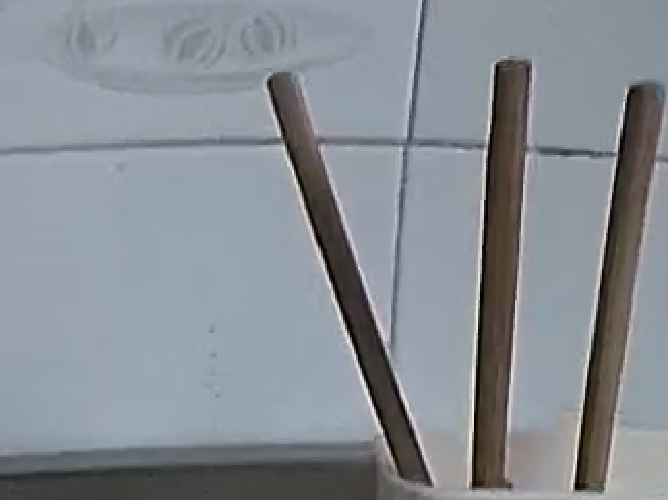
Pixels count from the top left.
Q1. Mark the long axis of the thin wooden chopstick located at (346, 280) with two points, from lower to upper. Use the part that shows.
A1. (418, 488) and (279, 72)

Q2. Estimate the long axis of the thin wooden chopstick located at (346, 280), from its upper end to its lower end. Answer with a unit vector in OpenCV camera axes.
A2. [0.33, 0.94, 0.07]

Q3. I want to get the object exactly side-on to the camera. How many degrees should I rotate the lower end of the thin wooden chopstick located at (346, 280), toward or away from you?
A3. Turn it toward me by 6 degrees.

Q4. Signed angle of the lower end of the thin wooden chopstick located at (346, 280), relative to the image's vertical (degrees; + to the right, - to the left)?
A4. 19

